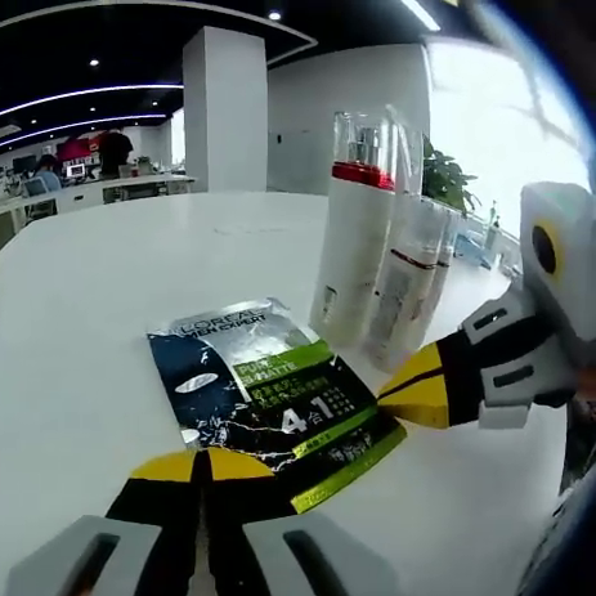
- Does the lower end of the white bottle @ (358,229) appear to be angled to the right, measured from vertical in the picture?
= No.
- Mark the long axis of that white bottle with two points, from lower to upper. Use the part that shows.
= (329,344) and (368,112)
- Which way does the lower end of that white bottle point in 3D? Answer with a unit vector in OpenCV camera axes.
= [-0.20, 0.91, 0.37]
